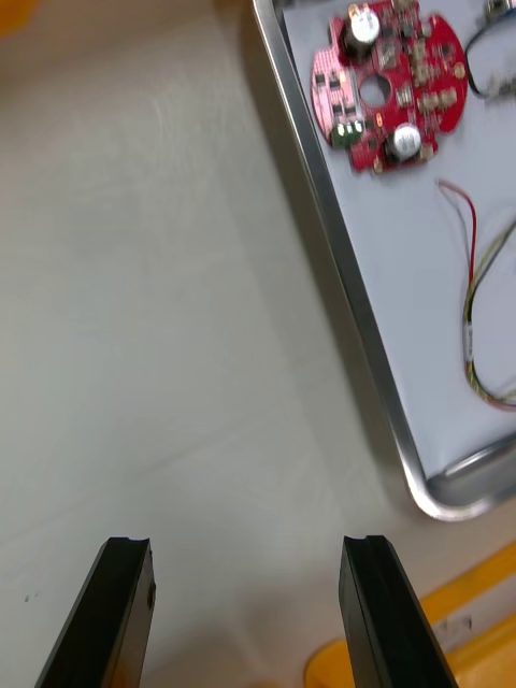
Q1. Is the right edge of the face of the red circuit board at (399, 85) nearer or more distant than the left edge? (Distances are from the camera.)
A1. more distant

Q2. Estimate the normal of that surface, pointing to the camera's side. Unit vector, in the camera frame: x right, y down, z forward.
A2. x=0.17, y=0.17, z=-0.97

